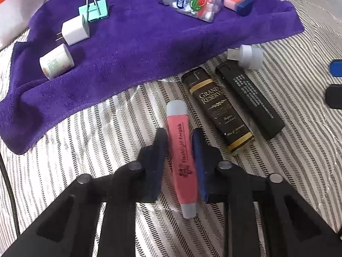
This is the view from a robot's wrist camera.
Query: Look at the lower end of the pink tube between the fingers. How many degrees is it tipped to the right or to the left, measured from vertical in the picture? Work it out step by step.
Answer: Ends: lower (190, 218); upper (176, 99)
Result: 7 degrees to the right.
